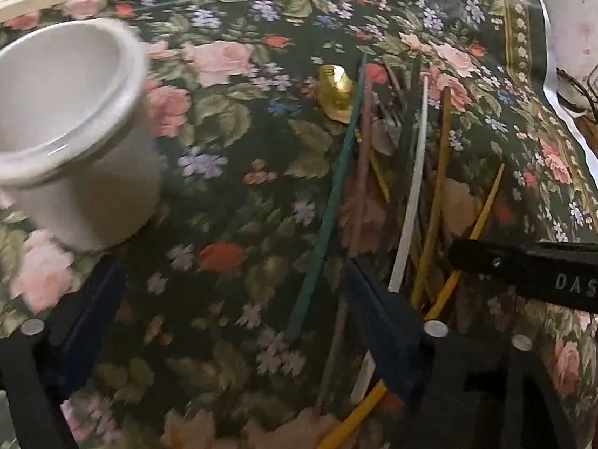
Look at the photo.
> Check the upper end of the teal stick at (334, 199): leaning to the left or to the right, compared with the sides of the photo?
right
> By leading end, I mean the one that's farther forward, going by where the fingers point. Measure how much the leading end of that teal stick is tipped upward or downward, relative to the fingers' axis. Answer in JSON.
{"direction": "up", "degrees": 43}
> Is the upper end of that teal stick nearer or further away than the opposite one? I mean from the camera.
further away
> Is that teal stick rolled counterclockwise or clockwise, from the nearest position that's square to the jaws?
CW
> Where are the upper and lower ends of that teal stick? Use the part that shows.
(366, 52) and (288, 342)
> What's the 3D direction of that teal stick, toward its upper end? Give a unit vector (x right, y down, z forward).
(0.28, -0.86, 0.43)
